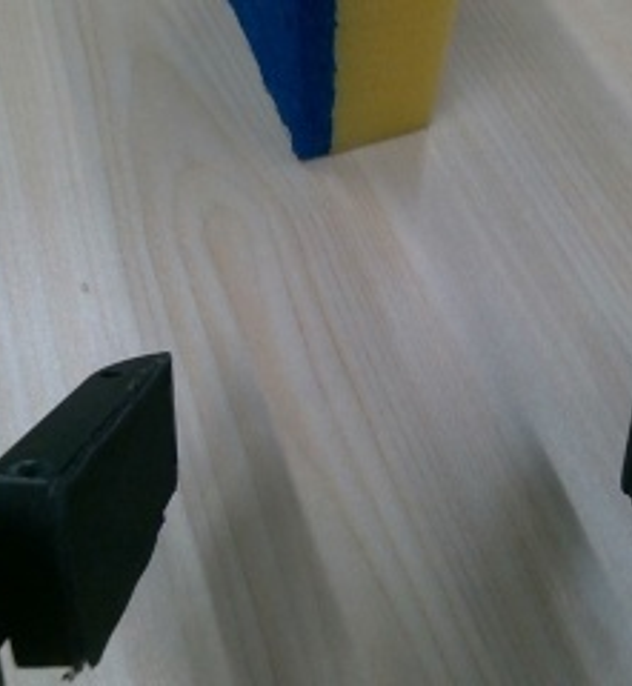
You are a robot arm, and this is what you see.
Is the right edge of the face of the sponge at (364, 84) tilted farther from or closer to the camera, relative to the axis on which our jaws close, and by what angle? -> 20° farther from the camera
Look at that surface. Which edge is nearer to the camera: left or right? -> the left edge
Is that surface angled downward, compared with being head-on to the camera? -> yes
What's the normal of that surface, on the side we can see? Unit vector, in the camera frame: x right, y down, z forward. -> x=0.32, y=0.88, z=-0.36
